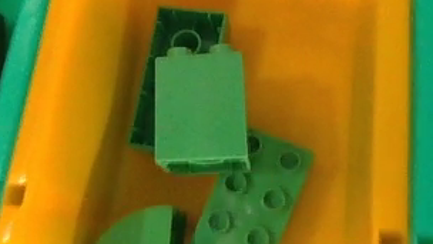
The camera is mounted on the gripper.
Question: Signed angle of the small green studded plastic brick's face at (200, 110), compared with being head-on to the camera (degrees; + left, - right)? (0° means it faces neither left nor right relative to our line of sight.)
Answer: 8

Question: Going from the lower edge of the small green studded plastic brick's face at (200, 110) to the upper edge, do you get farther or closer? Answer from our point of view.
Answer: Farther

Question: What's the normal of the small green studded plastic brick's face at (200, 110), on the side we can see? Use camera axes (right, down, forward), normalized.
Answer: [-0.10, -0.23, -0.97]

